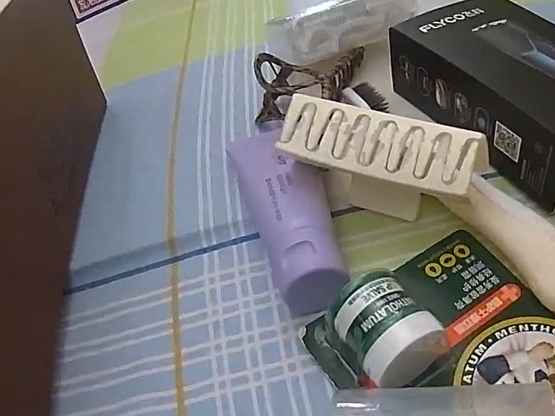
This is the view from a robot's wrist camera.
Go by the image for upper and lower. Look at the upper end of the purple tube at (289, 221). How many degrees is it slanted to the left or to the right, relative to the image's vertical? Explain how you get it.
Ends: upper (253, 132); lower (326, 308)
Result: 22° to the left
